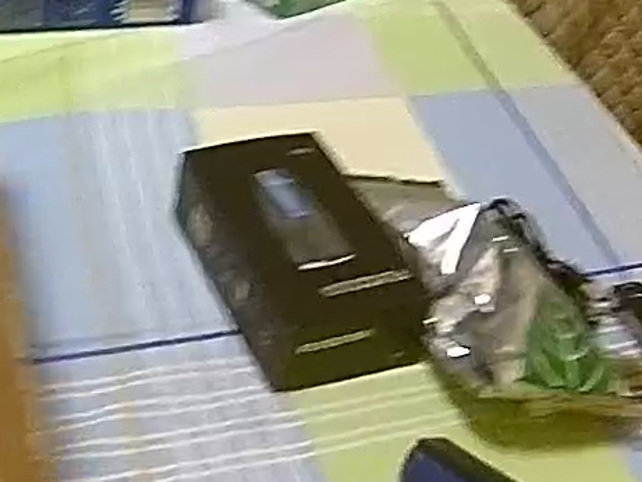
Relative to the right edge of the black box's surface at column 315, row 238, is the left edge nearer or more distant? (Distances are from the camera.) Nearer.
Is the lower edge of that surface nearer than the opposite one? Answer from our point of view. Yep.
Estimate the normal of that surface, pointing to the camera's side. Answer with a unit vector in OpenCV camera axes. (0.21, -0.72, -0.66)
